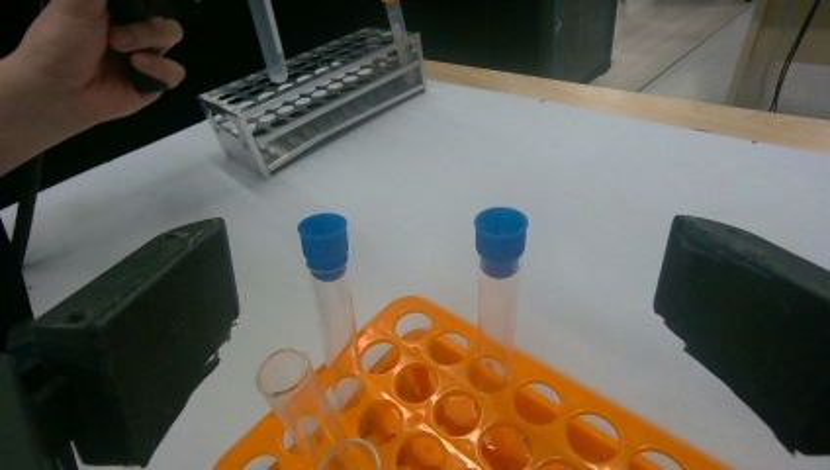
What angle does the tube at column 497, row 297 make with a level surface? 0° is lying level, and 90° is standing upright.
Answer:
86°.
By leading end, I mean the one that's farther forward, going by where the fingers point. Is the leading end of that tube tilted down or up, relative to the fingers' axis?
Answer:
Down.
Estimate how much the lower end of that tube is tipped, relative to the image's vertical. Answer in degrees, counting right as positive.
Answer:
-3
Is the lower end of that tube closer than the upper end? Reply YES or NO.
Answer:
NO
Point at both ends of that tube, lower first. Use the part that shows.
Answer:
column 493, row 391 and column 501, row 208
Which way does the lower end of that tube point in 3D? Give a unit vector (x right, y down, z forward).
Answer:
(0.10, 0.76, 0.65)
